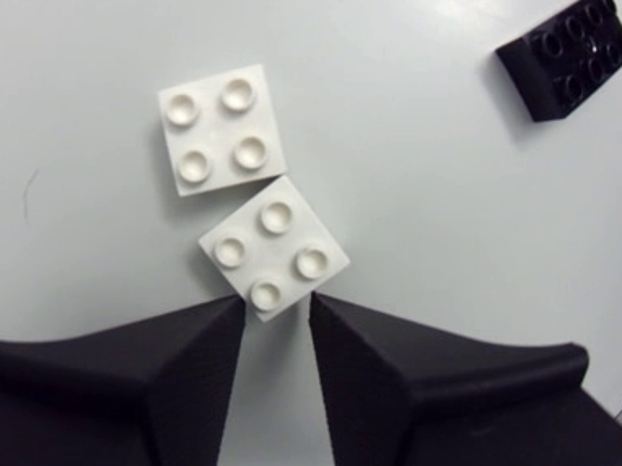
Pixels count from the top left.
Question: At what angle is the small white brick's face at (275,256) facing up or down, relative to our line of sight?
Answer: down by 15°

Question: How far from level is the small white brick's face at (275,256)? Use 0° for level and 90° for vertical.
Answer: 0°

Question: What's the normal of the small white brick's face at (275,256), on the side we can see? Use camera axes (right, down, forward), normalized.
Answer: x=0.04, y=0.19, z=-0.98

